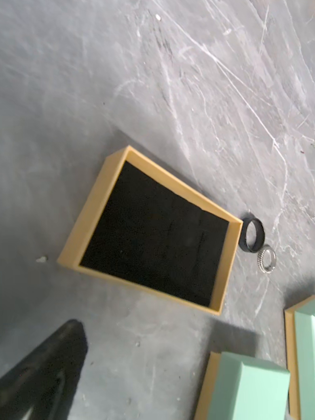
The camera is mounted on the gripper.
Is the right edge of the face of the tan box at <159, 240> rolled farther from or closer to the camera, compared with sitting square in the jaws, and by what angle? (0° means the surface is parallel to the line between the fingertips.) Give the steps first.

Normal (right, down, forward): x=0.52, y=-0.01, z=-0.85
Line between the fingertips: x=0.97, y=0.01, z=-0.23
Result: Farther by 45°.

